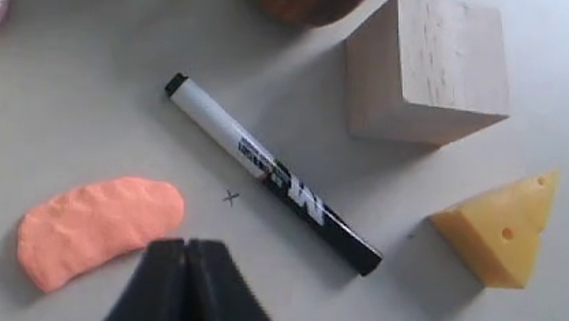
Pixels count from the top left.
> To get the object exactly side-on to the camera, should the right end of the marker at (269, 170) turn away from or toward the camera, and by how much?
turn it toward the camera by 7 degrees
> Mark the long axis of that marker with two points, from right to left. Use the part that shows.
(375, 267) and (170, 80)
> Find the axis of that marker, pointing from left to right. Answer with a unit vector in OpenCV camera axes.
[0.73, 0.67, 0.12]
